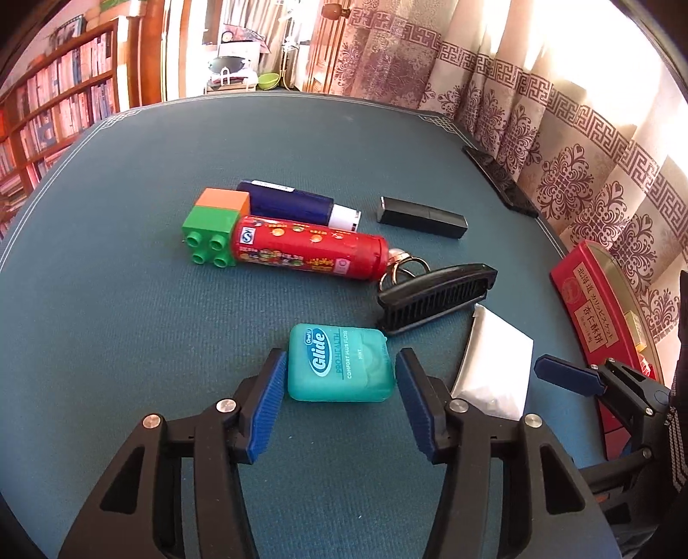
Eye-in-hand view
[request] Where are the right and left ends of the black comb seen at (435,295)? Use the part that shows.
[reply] (497,271) and (372,318)
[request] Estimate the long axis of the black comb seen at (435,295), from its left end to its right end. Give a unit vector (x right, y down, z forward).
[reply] [0.91, -0.25, 0.33]
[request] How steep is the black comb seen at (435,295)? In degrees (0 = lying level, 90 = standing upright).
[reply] 5 deg.
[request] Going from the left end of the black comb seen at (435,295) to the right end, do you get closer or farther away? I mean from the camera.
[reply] Farther away.
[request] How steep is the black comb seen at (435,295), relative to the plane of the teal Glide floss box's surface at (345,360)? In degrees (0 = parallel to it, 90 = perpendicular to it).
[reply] 5 deg.
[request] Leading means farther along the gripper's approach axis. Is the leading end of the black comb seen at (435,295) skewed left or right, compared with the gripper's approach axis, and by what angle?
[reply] 69 deg right.
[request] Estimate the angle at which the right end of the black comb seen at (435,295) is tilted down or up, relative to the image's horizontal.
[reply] 21 deg up.
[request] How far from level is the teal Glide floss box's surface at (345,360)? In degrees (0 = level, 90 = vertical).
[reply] 0 deg.
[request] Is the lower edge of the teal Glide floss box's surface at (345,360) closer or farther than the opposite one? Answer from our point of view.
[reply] Closer.
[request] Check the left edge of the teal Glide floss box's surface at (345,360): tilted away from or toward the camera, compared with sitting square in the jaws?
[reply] Toward.
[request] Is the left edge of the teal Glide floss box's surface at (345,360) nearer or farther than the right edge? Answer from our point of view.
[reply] Nearer.
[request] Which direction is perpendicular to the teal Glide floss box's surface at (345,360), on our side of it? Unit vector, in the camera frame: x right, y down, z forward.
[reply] [0.22, -0.58, -0.78]
